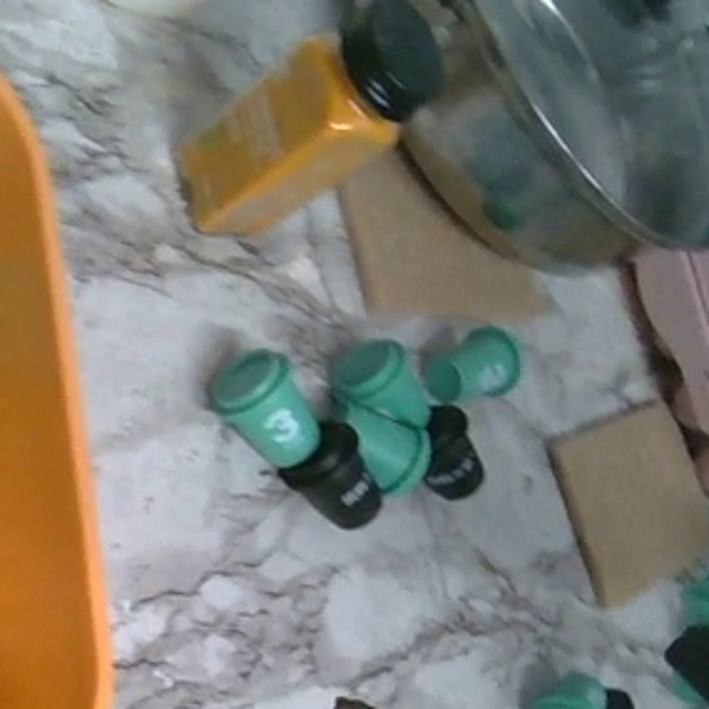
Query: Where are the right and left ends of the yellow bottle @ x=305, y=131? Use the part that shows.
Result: x=434, y=37 and x=190, y=215
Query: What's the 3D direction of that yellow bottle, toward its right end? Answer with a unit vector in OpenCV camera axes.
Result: (0.76, -0.35, -0.54)
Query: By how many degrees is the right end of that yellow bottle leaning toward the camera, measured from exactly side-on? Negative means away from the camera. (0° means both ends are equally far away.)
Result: 31
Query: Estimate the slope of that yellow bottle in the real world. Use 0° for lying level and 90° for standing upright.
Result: 88°.
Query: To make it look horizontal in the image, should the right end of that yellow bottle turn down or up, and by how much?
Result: Turn it 36° down.
